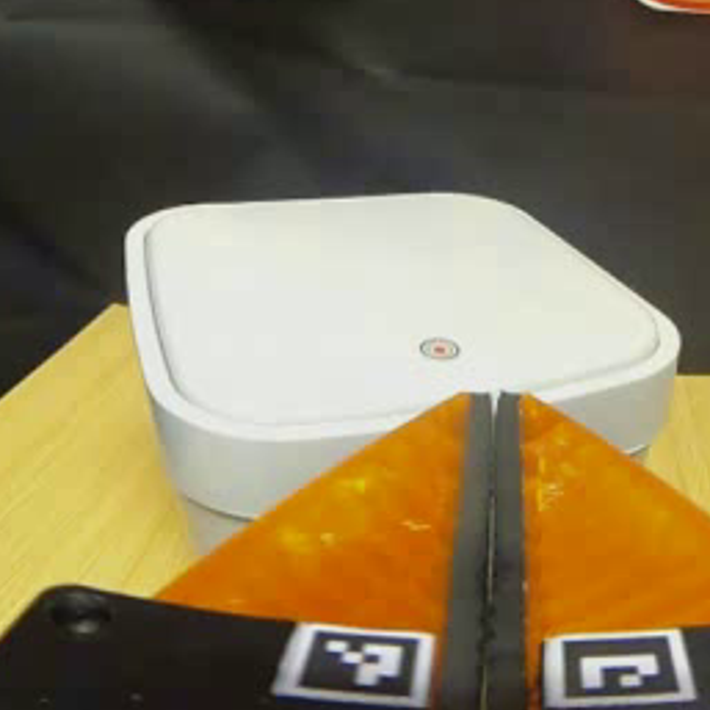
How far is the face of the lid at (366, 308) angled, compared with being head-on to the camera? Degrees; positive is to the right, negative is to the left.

1

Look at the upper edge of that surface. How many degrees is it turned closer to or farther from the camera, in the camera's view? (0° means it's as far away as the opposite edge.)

58 degrees farther

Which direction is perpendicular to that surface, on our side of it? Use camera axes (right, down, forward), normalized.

[0.00, -0.82, -0.57]

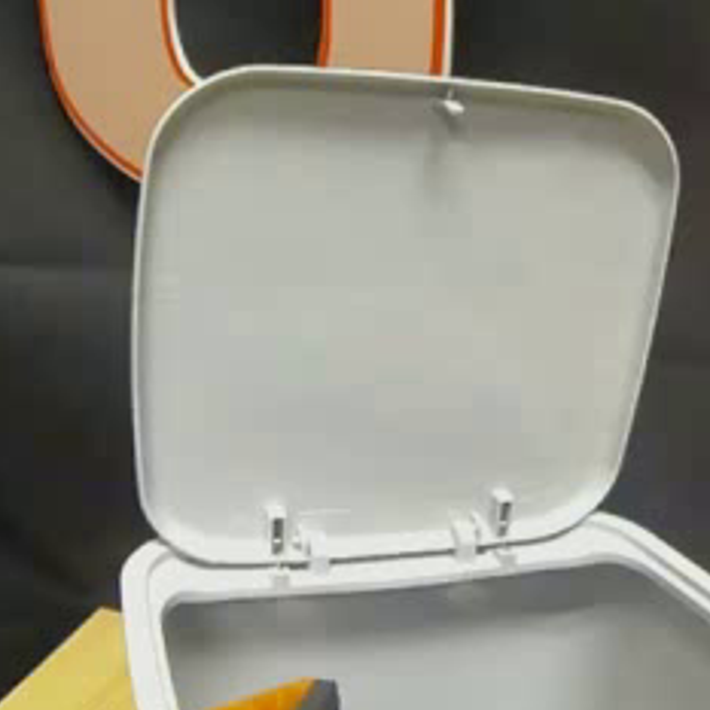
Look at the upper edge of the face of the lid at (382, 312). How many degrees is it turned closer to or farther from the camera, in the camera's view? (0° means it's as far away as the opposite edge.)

22 degrees closer

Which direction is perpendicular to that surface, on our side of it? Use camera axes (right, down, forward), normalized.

[0.29, 0.40, -0.87]

